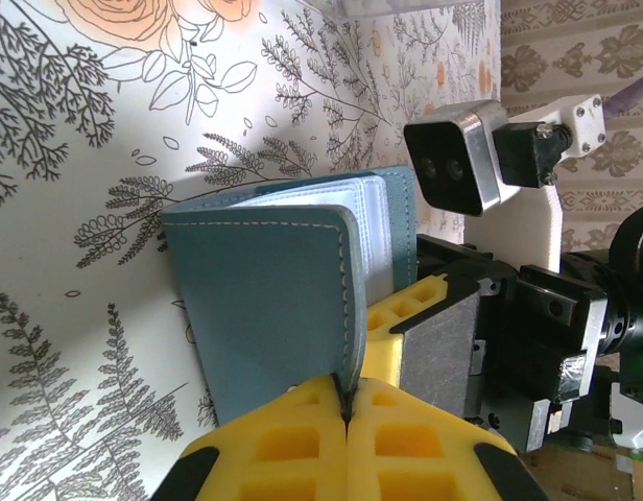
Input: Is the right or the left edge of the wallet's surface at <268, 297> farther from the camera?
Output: left
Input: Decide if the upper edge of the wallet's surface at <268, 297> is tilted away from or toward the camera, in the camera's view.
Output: toward
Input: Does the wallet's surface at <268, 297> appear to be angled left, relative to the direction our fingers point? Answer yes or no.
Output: yes
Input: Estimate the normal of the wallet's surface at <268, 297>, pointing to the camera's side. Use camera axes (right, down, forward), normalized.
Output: x=-0.61, y=0.34, z=-0.72
